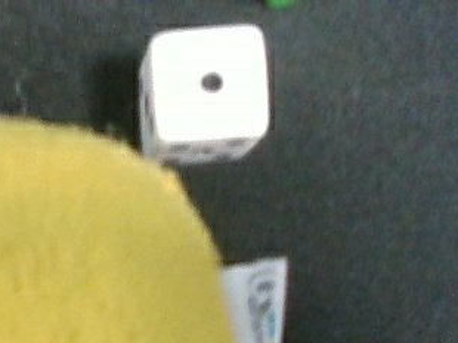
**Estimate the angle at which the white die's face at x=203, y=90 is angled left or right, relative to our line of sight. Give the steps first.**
Normal (right, down, forward): x=0.19, y=-0.21, z=-0.96
Result: 10 degrees right

